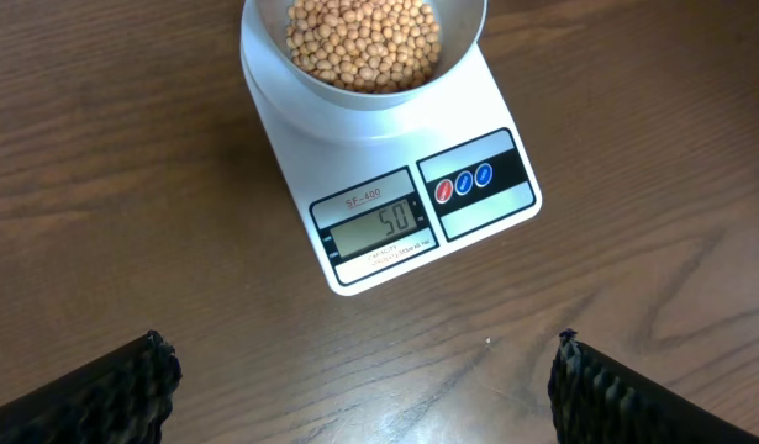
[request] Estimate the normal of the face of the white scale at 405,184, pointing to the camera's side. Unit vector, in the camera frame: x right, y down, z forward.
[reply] x=0.16, y=-0.04, z=-0.99
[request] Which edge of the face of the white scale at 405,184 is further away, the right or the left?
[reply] right
